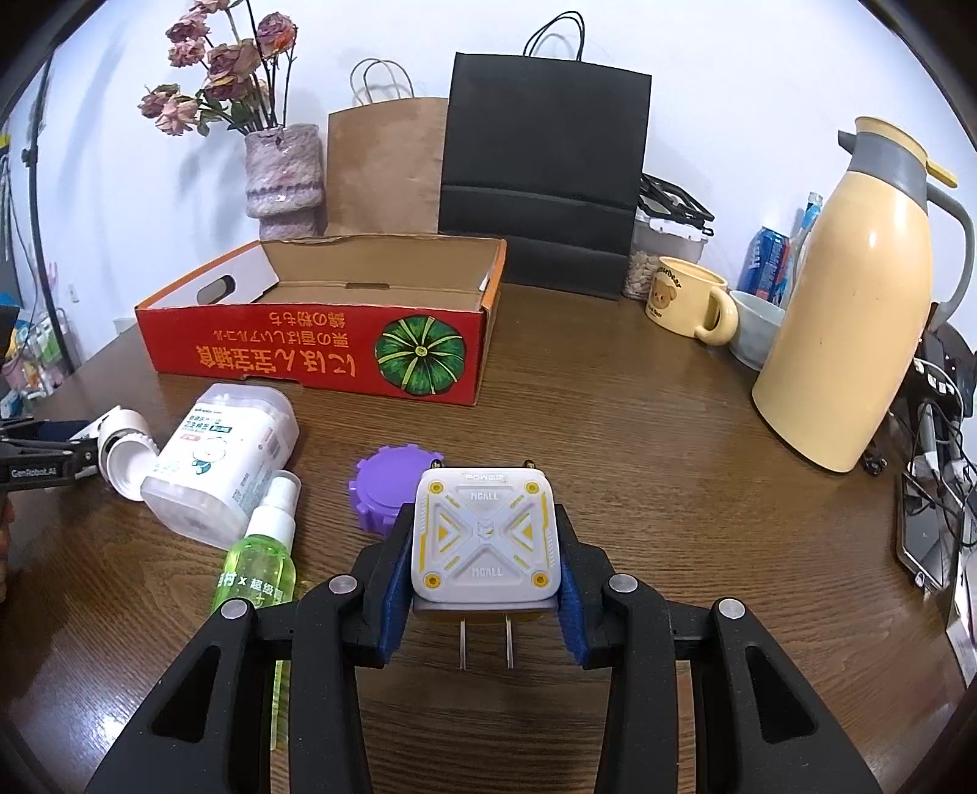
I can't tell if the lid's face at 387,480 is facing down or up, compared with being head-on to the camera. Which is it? up
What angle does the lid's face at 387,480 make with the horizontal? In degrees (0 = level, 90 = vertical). 2°
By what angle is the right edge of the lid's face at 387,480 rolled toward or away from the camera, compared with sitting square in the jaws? 3° away from the camera
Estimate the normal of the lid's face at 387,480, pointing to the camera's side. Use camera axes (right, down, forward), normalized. [0.06, -0.79, -0.60]
